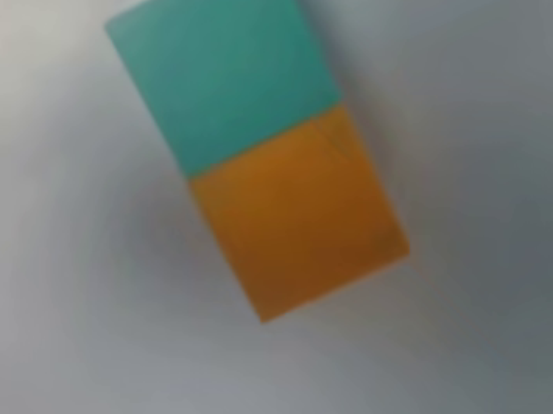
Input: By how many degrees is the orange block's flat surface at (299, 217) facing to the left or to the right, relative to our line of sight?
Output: Right by 12 degrees.
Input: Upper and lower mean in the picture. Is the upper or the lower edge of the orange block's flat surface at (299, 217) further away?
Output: Lower.
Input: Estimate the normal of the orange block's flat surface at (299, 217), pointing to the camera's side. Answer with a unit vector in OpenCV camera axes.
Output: (0.17, 0.36, -0.92)
